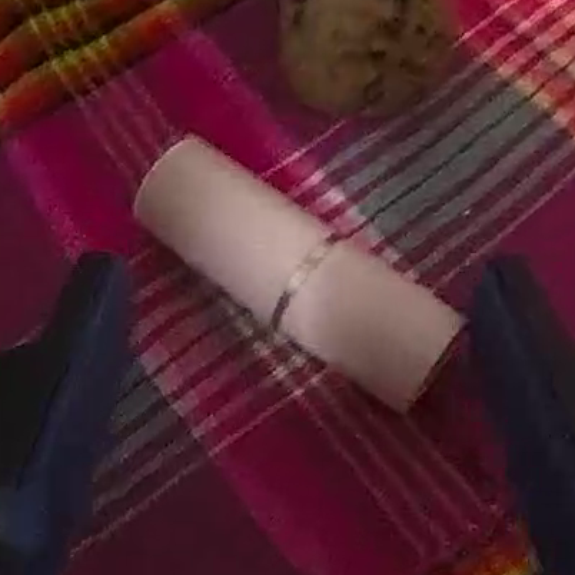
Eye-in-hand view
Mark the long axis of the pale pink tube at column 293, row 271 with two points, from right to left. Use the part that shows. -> column 437, row 368 and column 150, row 169
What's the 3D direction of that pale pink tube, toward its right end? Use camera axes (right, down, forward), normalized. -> (0.79, 0.56, -0.24)
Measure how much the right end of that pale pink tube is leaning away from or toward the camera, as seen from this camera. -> 15 deg toward the camera
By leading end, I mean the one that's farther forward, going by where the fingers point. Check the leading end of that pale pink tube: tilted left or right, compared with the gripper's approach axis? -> Left
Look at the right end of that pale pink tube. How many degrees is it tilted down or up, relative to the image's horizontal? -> 35 deg down
